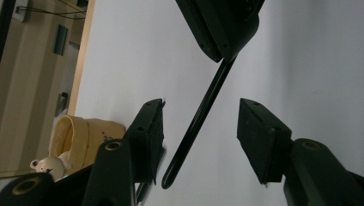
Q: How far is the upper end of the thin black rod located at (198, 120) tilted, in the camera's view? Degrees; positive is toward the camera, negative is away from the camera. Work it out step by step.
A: Ends: upper (230, 55); lower (164, 188)
Axis, lower to upper (right, down, forward): x=0.45, y=-0.89, z=0.06
Result: -1
